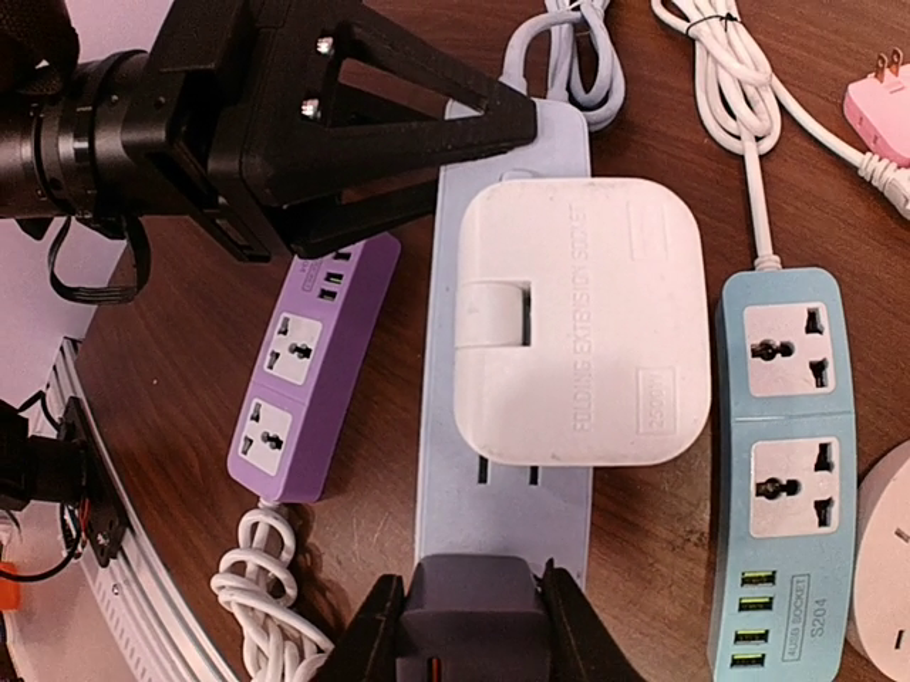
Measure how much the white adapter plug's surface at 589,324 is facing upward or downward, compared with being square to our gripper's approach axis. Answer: 35° upward
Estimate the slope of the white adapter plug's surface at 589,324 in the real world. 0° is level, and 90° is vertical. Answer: 15°
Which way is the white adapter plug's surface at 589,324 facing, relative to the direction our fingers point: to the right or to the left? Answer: To the left
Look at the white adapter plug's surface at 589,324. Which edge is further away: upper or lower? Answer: The upper edge
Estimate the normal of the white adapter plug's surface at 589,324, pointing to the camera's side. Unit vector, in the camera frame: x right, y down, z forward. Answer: (-0.19, -0.18, -0.96)
